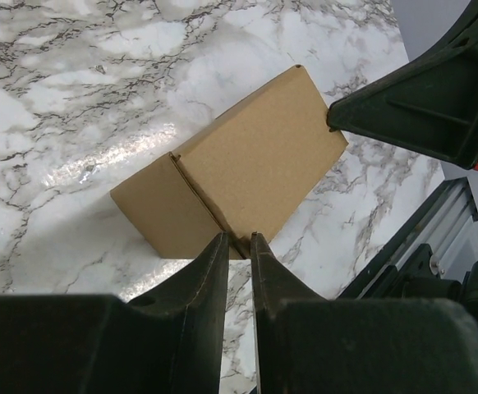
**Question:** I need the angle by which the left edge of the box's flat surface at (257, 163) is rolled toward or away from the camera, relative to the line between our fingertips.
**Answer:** toward by 37 degrees

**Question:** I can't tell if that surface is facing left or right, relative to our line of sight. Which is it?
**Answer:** right

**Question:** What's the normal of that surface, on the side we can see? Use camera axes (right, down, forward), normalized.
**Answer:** x=0.57, y=-0.13, z=-0.81

